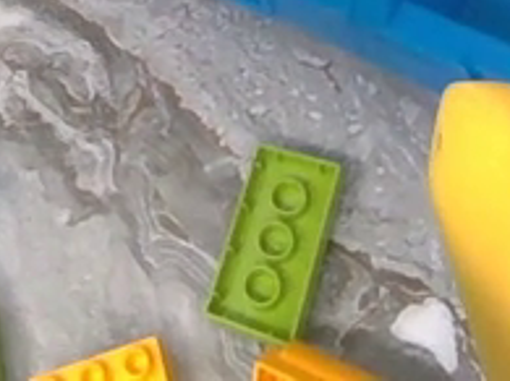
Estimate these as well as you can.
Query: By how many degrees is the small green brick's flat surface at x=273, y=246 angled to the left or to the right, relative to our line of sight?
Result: left by 13 deg
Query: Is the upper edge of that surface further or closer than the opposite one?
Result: further
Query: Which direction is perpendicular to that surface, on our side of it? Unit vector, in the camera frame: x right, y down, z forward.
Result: x=-0.23, y=-0.36, z=-0.90
